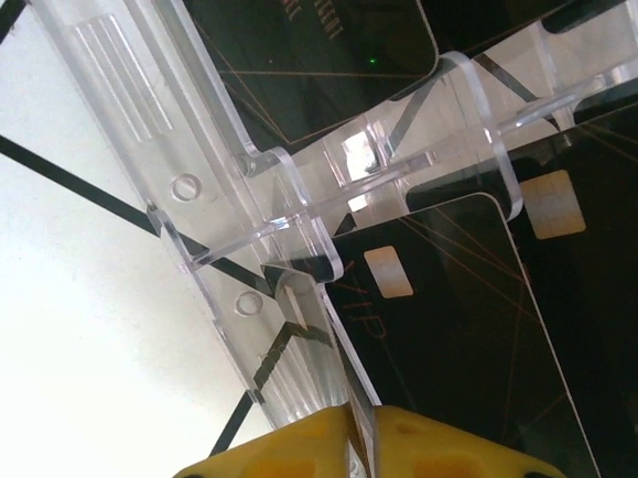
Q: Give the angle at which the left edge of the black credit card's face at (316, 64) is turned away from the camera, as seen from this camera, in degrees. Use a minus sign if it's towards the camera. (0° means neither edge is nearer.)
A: 39
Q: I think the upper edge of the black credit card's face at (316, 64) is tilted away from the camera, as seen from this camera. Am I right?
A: no
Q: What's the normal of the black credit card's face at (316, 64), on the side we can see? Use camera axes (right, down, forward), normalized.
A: (-0.61, 0.43, -0.66)
